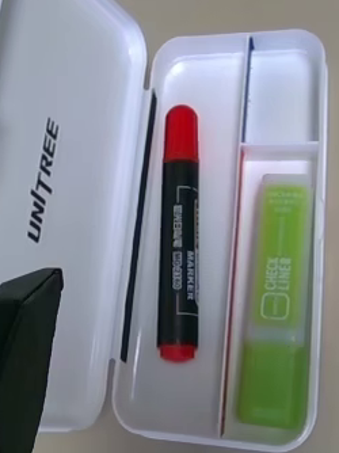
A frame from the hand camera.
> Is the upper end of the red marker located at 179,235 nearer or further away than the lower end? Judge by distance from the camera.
further away
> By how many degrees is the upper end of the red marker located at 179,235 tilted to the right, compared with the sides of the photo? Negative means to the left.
2
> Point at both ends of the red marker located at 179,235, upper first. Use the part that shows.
183,105 and 176,361
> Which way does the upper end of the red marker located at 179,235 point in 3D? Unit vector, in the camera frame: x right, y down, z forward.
[0.03, -0.94, 0.35]
